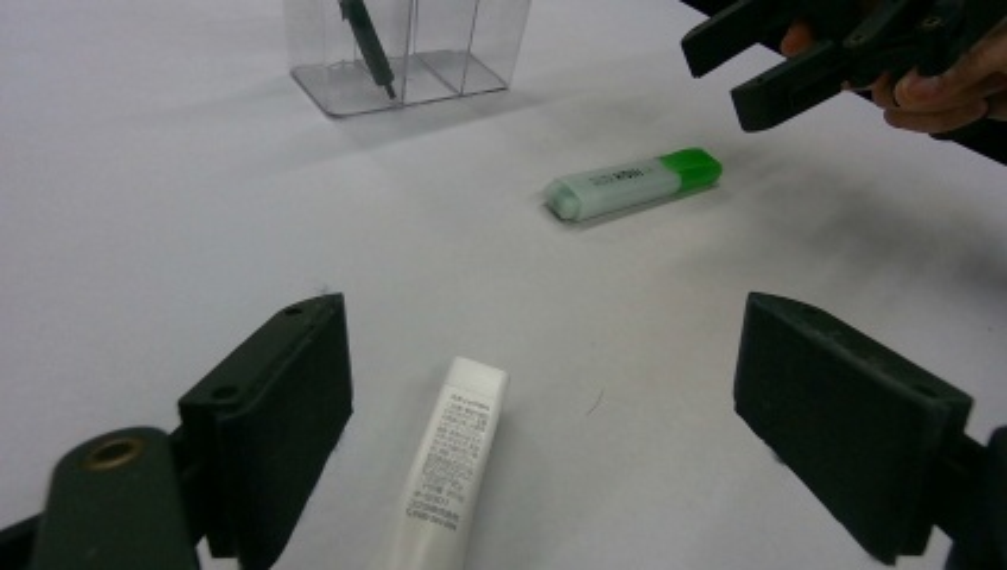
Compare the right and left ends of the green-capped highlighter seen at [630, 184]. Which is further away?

right

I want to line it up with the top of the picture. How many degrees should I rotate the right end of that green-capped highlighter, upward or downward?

turn it 13 degrees down

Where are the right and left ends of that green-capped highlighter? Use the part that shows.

[720, 164] and [547, 204]

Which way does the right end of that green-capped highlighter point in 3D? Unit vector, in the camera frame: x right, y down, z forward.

(0.82, -0.26, 0.51)

